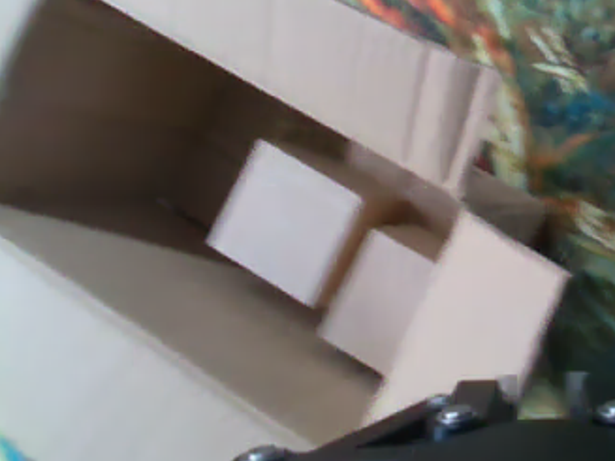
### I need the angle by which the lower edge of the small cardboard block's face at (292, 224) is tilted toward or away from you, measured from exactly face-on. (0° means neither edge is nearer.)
0 degrees

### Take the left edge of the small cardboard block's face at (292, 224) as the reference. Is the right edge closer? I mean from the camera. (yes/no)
yes

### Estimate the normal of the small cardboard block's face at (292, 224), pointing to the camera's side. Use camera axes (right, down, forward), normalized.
[-0.44, 0.00, -0.90]

